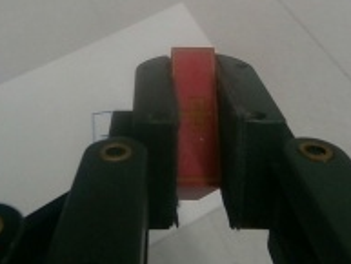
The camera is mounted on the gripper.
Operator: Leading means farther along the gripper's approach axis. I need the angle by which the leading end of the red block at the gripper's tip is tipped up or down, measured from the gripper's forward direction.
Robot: 43 degrees up.
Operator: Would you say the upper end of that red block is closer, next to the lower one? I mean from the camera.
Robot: No.
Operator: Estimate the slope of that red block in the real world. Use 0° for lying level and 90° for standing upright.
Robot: 2 degrees.
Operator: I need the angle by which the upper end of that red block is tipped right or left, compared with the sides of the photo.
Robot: 3 degrees left.
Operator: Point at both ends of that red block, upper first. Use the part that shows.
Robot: (193, 47) and (202, 199)
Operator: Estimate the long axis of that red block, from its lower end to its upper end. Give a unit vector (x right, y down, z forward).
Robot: [-0.02, -0.94, 0.33]
